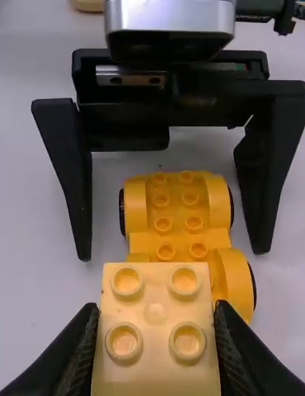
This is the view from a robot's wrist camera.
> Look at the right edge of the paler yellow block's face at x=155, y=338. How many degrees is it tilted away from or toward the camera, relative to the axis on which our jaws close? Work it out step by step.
Normal (right, down, forward): [-0.02, -0.61, -0.79]
Line between the fingertips: [1.00, -0.01, -0.02]
Result: 0°
